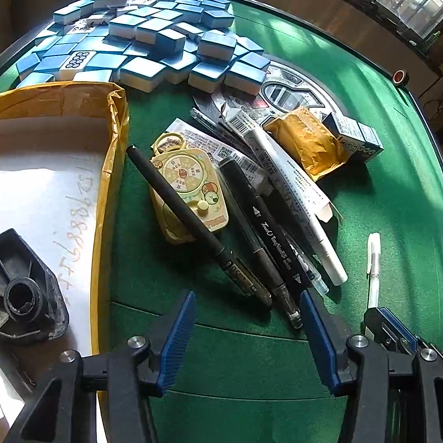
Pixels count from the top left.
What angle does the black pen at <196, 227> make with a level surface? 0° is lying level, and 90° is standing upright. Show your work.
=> Ends: upper <128, 146>; lower <269, 306>
Axis, lower to upper (right, down, forward): x=-0.65, y=-0.75, z=-0.11
Up: x=0.25, y=-0.38, z=-0.89
Result: 13°.
